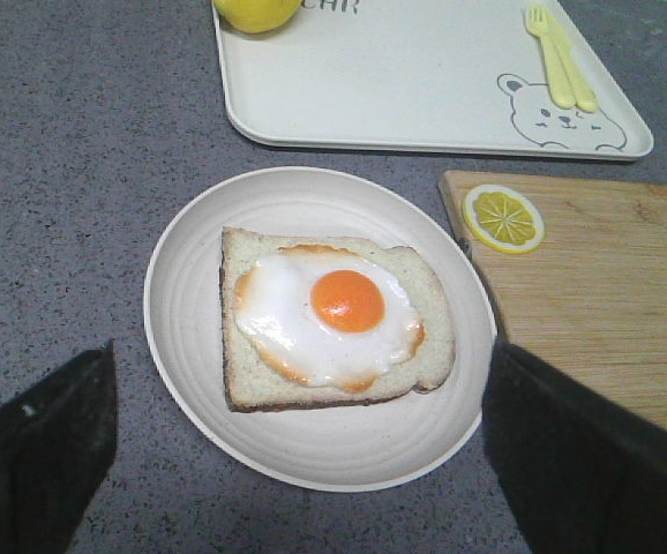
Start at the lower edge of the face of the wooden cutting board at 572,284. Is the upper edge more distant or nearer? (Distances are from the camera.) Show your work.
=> Normal (right, down, forward): x=0.29, y=-0.52, z=-0.80
Result: More distant.
